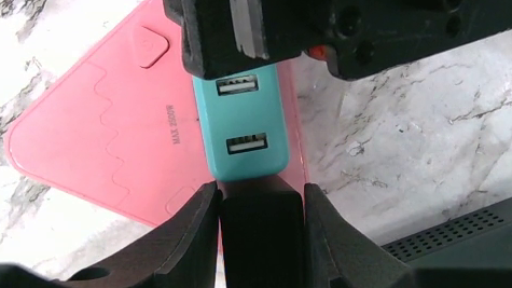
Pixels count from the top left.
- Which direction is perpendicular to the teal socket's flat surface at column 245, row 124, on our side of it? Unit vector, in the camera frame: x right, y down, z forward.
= (0.09, 0.05, -0.99)
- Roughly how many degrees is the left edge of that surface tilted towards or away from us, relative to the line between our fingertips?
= 9° towards us.
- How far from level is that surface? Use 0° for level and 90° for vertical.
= 10°.
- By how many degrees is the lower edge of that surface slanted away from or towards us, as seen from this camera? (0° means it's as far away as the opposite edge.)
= 0°.
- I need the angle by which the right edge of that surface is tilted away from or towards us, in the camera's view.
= 4° away from us.
